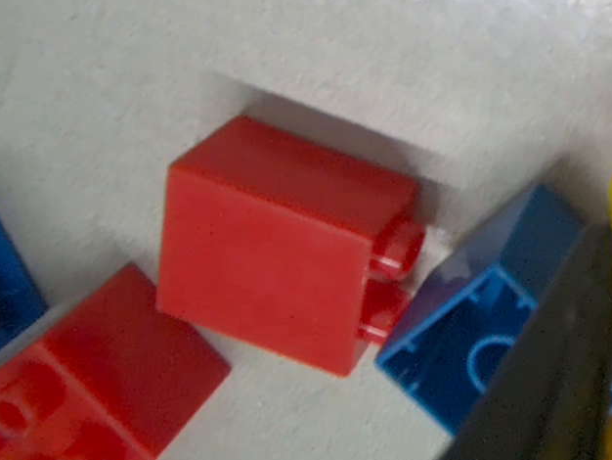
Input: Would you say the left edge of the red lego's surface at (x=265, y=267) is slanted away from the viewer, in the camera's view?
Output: yes
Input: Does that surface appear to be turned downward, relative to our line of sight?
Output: yes
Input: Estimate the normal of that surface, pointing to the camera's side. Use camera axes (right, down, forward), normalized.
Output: (-0.54, 0.58, -0.61)
